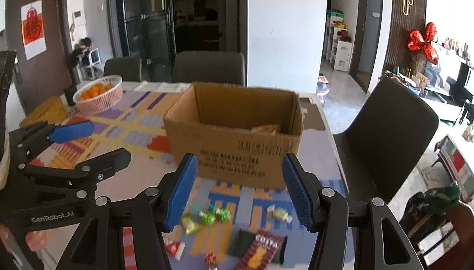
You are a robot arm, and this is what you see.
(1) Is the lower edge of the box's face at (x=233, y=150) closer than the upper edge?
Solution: No.
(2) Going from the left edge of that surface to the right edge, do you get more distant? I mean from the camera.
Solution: No.
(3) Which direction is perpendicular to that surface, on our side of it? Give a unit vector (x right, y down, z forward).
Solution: [-0.23, 0.66, -0.72]
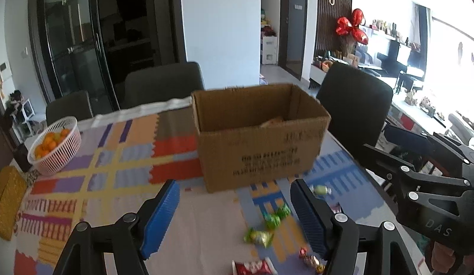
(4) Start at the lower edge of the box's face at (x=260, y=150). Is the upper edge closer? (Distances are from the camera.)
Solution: Yes.
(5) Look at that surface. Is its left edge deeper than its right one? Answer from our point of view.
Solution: No.
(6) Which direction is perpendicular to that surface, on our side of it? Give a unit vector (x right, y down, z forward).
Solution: [0.21, 0.64, -0.74]
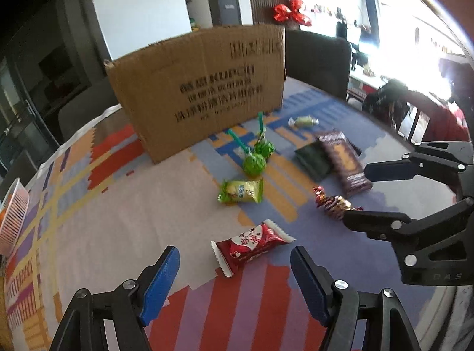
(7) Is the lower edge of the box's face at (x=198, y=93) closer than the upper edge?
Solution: No.
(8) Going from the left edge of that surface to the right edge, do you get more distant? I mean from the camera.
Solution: Yes.
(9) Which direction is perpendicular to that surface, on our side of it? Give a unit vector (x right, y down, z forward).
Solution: [0.52, 0.64, -0.56]
